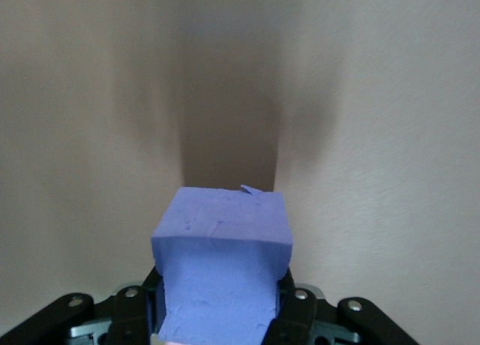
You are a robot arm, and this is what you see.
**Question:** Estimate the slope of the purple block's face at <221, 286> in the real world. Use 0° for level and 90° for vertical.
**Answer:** 13°.

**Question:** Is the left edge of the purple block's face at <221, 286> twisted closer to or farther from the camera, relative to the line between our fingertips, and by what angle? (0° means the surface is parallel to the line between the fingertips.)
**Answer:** 0°.

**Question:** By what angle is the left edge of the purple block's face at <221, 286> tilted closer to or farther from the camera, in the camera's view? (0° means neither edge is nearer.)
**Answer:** Farther from the camera by 5°.

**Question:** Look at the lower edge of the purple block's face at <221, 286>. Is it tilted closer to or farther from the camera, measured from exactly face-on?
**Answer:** Farther from the camera.

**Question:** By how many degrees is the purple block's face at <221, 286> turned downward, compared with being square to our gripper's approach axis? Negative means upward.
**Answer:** 8

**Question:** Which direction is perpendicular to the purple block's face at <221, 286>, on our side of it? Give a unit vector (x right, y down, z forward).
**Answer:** [-0.01, 0.24, -0.97]

